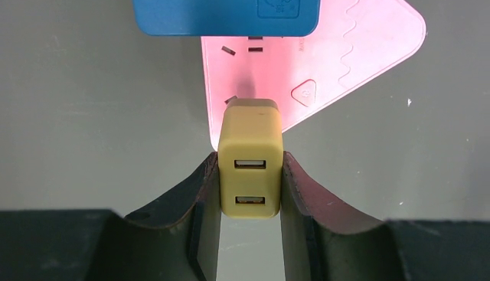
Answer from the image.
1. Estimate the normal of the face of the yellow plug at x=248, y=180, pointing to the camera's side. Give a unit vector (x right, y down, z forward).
x=-0.02, y=0.44, z=-0.90
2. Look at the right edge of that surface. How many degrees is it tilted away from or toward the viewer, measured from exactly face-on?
Toward the viewer by 1 deg
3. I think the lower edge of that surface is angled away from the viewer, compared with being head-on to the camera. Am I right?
Yes
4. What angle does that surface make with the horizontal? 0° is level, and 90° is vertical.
11 deg
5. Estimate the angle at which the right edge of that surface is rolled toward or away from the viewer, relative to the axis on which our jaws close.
0 deg
